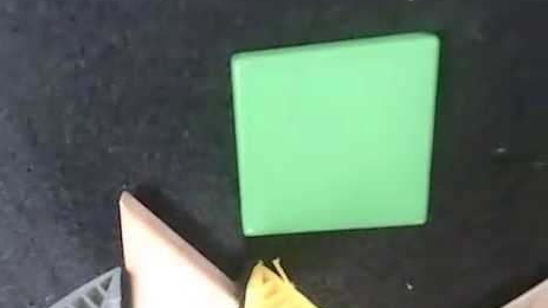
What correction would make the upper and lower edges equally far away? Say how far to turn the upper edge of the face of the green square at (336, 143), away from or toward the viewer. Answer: turn it away from the viewer by 19 degrees
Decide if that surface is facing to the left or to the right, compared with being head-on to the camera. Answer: right
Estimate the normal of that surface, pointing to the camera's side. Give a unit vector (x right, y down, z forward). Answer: [0.09, 0.33, -0.94]
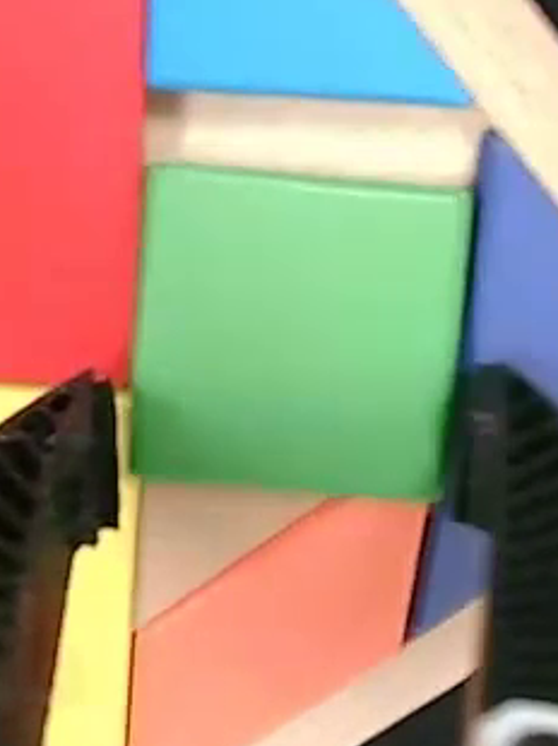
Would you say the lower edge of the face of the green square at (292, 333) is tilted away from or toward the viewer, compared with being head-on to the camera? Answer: away
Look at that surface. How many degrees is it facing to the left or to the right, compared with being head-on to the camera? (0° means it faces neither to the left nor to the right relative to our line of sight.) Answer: right by 5 degrees
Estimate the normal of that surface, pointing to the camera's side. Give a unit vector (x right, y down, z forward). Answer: [0.06, 0.42, -0.91]
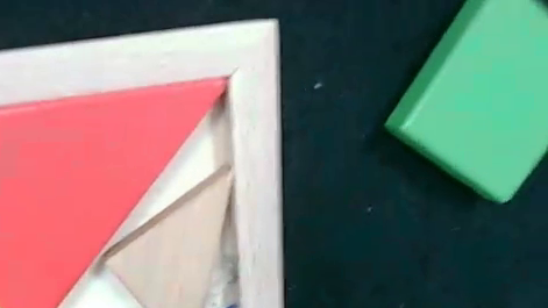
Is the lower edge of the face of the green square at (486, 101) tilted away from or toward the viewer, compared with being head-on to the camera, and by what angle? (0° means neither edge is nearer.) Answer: away by 8 degrees
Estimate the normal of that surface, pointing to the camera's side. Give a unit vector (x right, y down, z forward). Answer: [0.33, 0.15, -0.93]
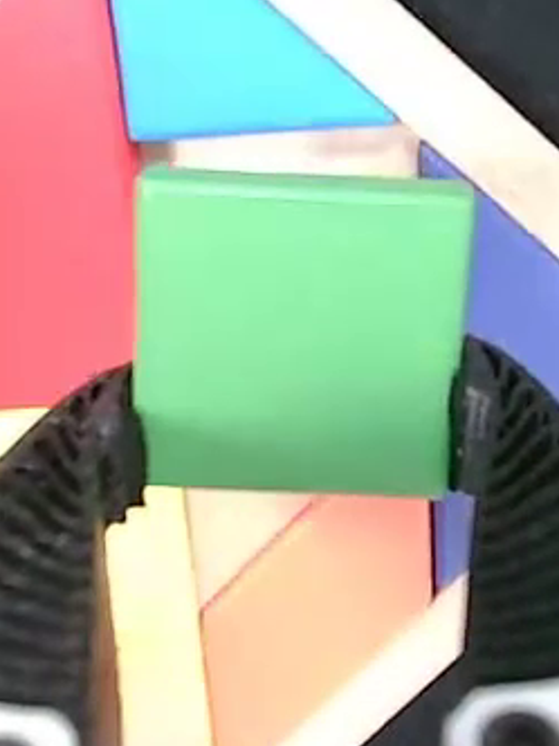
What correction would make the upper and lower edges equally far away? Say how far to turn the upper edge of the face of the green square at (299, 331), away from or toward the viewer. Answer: turn it away from the viewer by 16 degrees
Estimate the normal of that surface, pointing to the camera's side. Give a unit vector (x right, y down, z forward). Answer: [-0.04, 0.32, -0.95]
